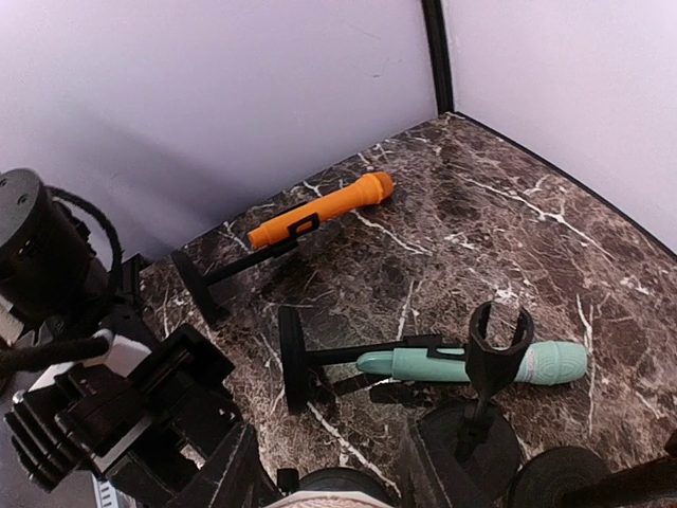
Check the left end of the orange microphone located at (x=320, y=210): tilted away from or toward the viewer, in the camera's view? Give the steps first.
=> Ends: left (x=249, y=240); right (x=392, y=181)
Axis, right to left (right, down, forward): [-0.84, 0.40, -0.37]
Result: toward
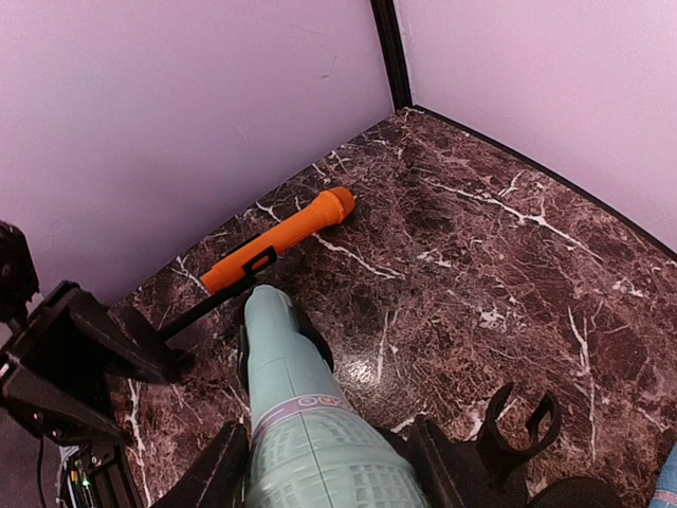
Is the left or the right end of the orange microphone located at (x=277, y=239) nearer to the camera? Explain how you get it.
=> Ends: right (x=352, y=196); left (x=203, y=283)
Axis, left to right (right, down, forward): [0.75, -0.49, 0.44]
Result: left
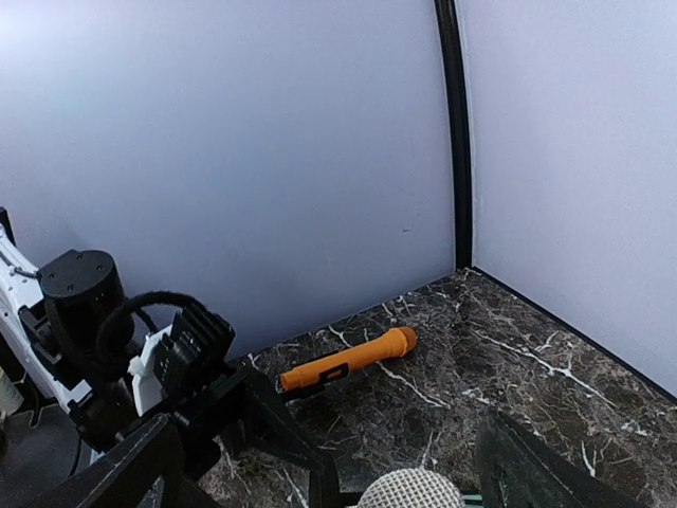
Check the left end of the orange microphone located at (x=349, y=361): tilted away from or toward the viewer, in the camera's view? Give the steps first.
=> Ends: left (x=282, y=383); right (x=416, y=335)
Axis, right to left (right, down, forward): [-0.85, 0.16, -0.50]
Result: toward
